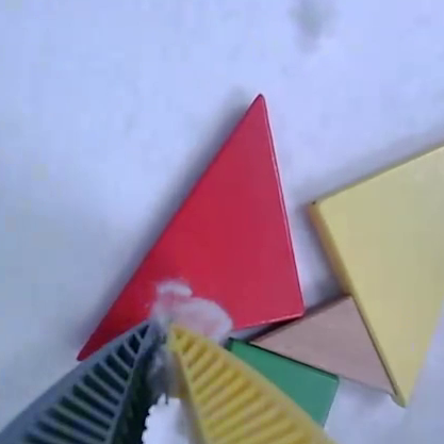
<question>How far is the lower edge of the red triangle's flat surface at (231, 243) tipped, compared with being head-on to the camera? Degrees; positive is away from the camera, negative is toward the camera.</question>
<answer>-2</answer>
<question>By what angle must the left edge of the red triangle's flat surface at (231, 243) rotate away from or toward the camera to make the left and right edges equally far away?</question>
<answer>Turn it away from the camera by 8 degrees.</answer>
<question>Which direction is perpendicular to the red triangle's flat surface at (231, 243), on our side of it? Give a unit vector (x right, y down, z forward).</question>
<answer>[0.13, -0.09, -0.99]</answer>
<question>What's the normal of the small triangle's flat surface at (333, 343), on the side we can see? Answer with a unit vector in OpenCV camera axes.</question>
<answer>[0.15, -0.05, -0.99]</answer>
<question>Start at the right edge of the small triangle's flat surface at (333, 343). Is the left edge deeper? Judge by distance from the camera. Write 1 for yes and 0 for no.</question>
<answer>0</answer>
